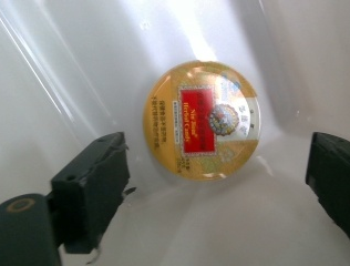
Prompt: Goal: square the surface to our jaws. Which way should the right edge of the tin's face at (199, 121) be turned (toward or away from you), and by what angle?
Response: turn it 3° toward me

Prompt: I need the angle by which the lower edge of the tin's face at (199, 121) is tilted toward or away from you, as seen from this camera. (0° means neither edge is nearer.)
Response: 8° away

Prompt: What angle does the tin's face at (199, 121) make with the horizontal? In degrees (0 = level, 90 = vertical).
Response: 5°

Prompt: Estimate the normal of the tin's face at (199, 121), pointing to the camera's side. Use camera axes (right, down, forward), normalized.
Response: (-0.03, 0.19, -0.98)

